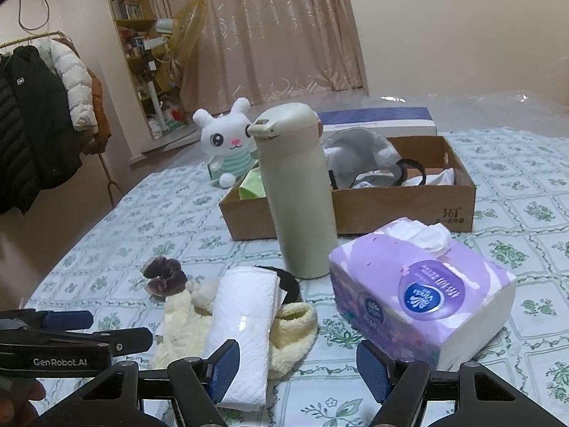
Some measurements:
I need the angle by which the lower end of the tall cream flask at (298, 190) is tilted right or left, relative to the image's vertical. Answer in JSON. {"direction": "right", "degrees": 9}
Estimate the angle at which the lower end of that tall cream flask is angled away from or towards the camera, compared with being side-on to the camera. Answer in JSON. {"direction": "away", "degrees": 25}
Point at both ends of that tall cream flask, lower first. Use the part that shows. (311, 278) and (284, 103)
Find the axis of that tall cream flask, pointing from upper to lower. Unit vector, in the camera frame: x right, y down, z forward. (0.17, 0.88, 0.45)
